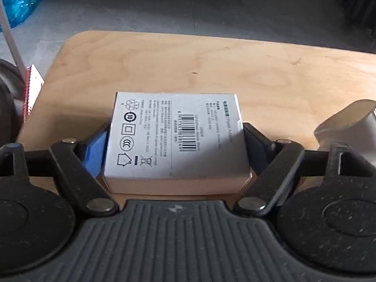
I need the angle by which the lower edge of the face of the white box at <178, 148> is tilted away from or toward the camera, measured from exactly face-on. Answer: 30° toward the camera
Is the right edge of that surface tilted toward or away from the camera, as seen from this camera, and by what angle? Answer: 2° away from the camera
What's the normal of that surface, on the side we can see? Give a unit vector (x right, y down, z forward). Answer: [0.06, -0.52, -0.85]
